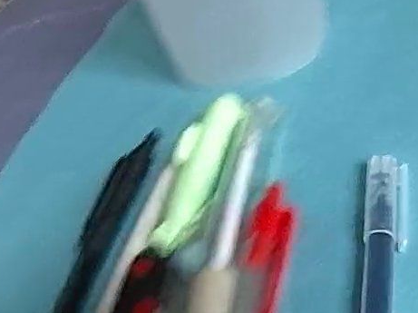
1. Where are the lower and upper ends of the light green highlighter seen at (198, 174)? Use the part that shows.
(168, 256) and (230, 93)
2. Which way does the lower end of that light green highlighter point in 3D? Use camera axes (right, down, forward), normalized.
[-0.27, 0.74, -0.61]
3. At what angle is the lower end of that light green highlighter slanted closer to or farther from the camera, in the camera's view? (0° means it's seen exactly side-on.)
37° closer to the camera
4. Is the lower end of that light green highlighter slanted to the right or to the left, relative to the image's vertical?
to the left
